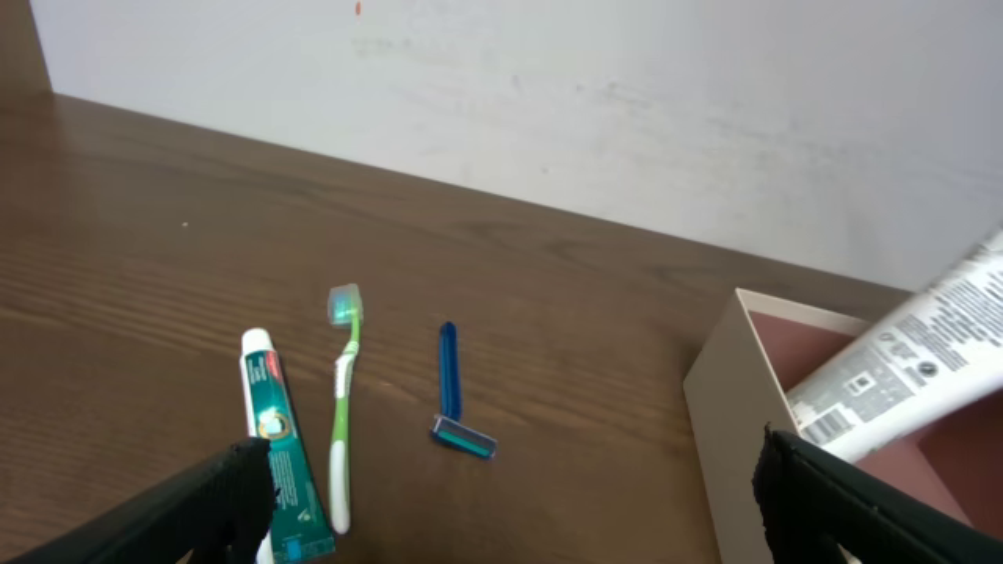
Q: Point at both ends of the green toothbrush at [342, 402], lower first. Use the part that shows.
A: [335, 534] and [350, 284]
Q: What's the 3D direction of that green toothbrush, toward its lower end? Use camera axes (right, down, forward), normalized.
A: x=0.20, y=0.57, z=-0.80
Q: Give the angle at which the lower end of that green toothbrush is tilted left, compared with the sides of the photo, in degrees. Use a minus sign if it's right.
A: 3
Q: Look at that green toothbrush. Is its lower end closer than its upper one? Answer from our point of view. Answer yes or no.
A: yes
